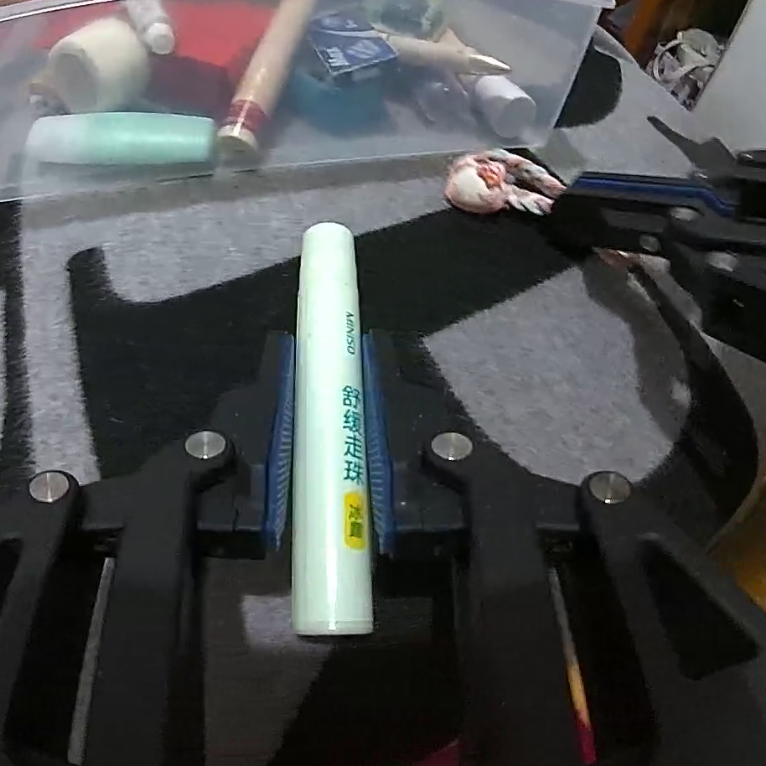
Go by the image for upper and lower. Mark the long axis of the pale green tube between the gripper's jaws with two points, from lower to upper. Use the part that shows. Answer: (336, 637) and (328, 223)
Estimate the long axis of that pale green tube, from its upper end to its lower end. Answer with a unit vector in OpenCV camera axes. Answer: x=0.08, y=0.85, z=-0.52
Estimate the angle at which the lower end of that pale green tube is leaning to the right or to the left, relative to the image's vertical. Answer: 1 degree to the right
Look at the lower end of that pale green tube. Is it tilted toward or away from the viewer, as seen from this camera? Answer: toward the viewer
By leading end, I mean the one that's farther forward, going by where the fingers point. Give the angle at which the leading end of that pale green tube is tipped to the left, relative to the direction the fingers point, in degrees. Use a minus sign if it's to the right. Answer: 1
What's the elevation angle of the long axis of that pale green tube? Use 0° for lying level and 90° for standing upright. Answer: 5 degrees
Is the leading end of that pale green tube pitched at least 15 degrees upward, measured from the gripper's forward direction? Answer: yep
